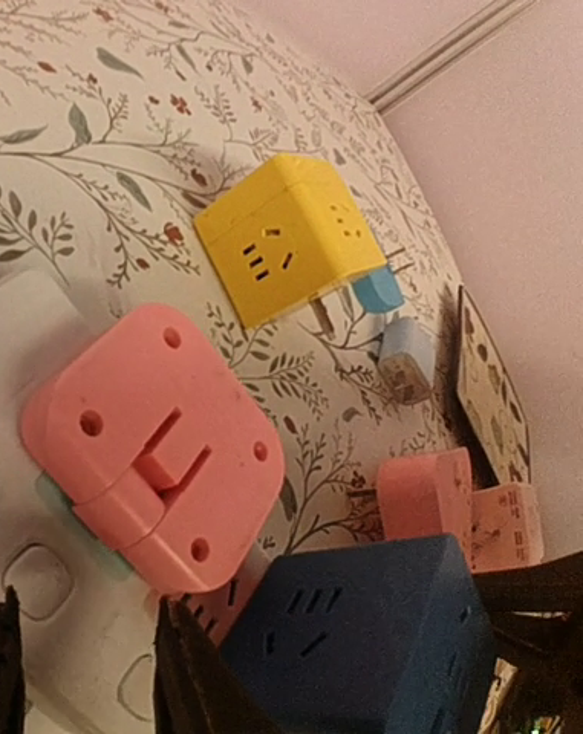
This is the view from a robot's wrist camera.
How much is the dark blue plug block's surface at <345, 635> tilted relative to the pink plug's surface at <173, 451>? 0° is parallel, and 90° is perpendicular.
87°

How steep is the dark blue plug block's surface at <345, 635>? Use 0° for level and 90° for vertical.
87°

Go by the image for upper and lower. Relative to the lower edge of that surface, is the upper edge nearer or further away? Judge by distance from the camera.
Further away

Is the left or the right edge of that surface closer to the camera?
The right edge

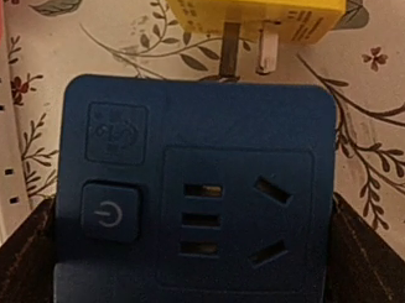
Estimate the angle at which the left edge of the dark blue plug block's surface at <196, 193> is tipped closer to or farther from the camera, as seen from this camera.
Farther from the camera by 3°

